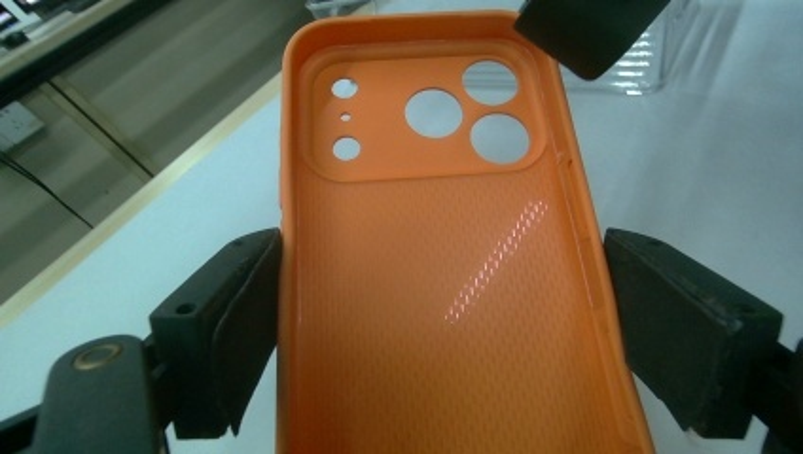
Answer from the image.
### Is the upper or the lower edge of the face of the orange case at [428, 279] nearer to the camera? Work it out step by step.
Normal (right, down, forward): x=0.01, y=-0.31, z=-0.95
Result: Lower

